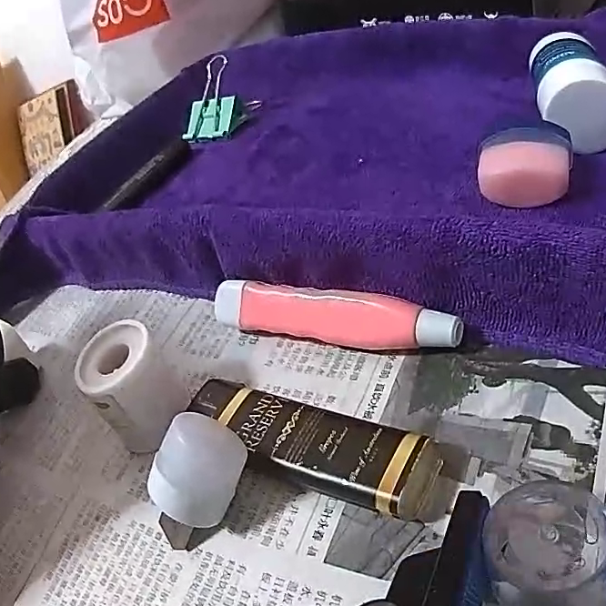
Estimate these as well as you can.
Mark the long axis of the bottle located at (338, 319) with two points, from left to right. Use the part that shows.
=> (214, 303) and (462, 336)
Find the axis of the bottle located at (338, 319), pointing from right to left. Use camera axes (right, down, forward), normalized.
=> [-0.83, -0.10, 0.55]
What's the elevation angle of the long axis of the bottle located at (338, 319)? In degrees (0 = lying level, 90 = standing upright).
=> 2 deg.
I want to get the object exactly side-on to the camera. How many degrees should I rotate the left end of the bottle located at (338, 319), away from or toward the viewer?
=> Turn it 31 deg toward the viewer.
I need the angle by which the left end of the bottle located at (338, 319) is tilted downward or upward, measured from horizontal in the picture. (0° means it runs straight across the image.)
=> 8 deg upward.
